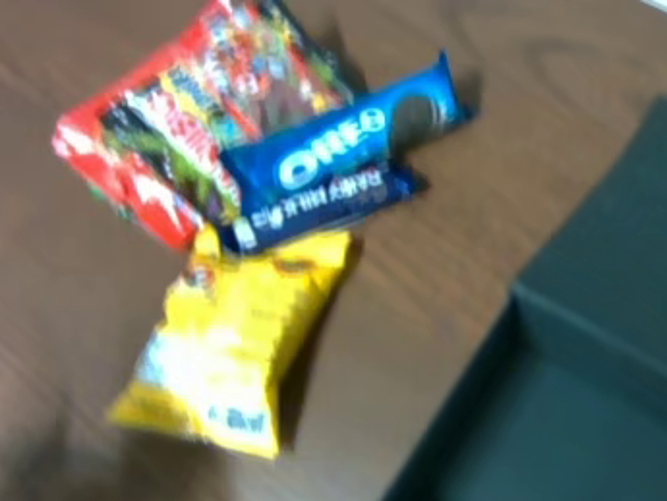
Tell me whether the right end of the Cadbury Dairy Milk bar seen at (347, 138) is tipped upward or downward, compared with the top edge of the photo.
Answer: Upward.
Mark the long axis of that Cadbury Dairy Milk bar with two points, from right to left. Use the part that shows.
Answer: (460, 91) and (230, 187)
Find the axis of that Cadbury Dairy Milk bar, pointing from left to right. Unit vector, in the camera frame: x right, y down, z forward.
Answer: x=0.90, y=-0.44, z=0.01
